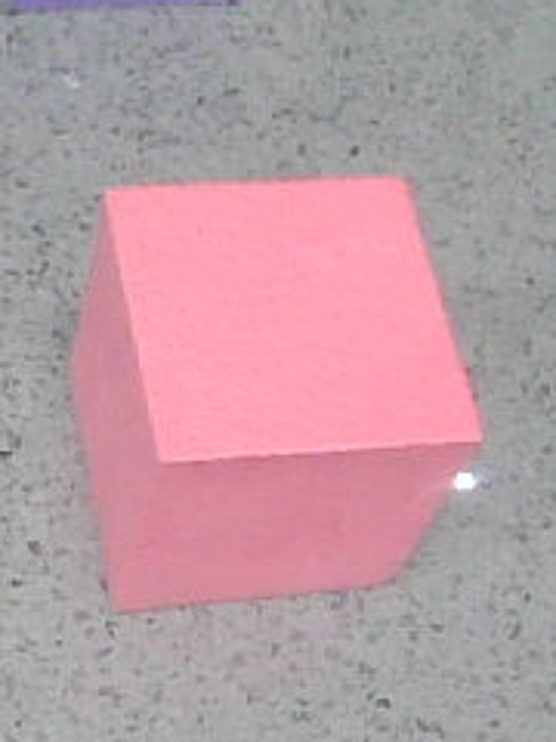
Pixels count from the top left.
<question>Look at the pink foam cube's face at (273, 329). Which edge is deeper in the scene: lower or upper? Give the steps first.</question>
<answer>Normal (right, down, forward): x=0.22, y=-0.56, z=-0.80
Result: the upper edge</answer>
